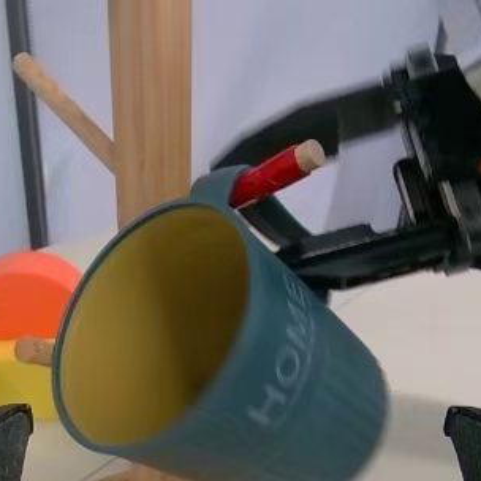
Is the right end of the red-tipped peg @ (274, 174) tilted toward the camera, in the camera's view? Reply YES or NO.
YES
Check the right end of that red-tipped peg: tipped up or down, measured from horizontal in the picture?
Up.
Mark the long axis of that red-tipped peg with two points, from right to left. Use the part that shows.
(321, 148) and (229, 200)
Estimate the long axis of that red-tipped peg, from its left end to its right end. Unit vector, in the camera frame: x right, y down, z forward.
[0.62, -0.29, -0.73]
